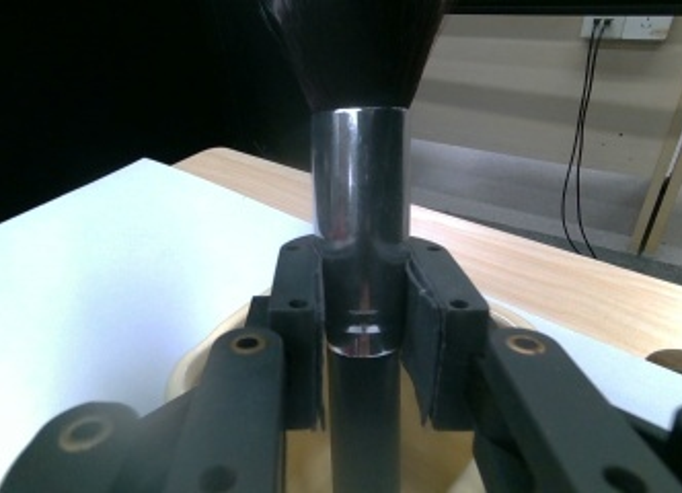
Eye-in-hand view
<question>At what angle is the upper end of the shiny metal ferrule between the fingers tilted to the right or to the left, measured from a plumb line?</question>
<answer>To the left by 1°</answer>
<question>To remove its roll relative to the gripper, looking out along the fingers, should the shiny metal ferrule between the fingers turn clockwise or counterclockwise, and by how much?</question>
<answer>Turn it clockwise by 4°</answer>
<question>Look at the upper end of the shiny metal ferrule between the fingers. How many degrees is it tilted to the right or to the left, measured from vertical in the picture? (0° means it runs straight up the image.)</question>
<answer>To the left by 2°</answer>
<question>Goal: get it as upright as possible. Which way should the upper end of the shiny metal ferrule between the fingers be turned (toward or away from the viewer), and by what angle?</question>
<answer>Turn it toward the viewer by 21°</answer>
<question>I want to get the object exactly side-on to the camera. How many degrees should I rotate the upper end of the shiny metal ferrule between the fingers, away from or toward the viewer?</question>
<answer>Turn it away from the viewer by 12°</answer>
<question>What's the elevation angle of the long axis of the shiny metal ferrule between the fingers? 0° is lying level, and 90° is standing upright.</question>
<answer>69°</answer>
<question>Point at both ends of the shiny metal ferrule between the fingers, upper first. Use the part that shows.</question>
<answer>356,108 and 365,356</answer>
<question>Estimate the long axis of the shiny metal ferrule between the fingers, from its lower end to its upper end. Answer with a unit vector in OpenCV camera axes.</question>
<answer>(-0.05, -0.97, -0.23)</answer>
